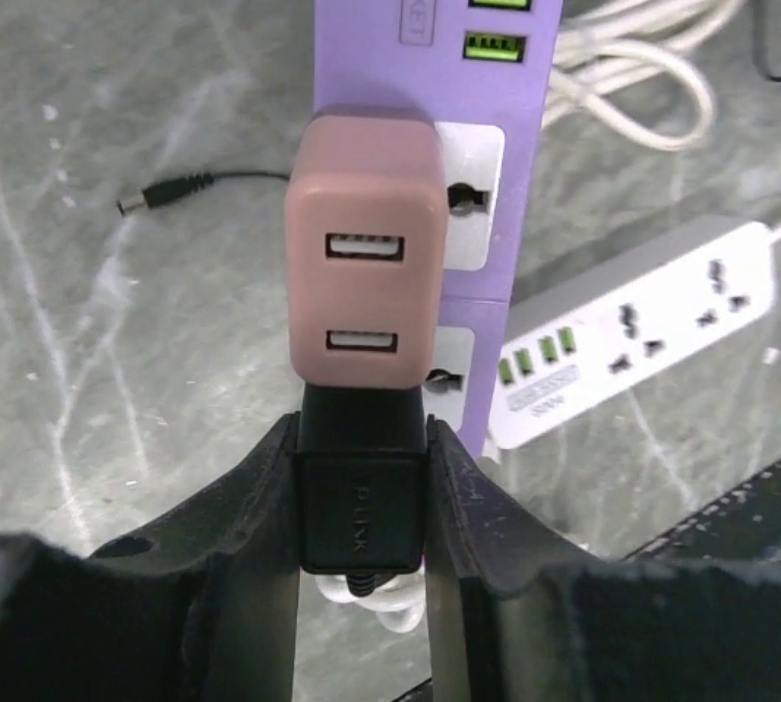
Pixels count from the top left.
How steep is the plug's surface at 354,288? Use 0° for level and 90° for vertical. 24 deg
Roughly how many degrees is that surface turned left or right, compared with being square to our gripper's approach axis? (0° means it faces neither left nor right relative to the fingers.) 1 deg left
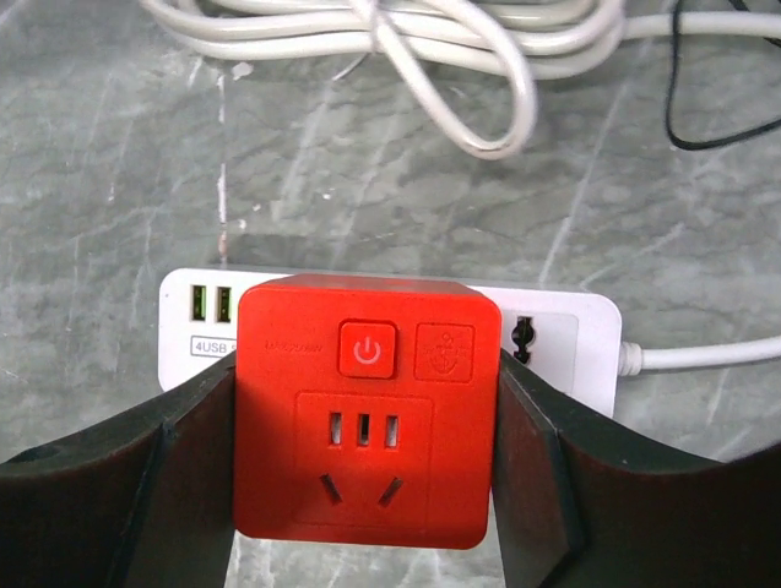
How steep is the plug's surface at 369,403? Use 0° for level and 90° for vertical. 7 deg
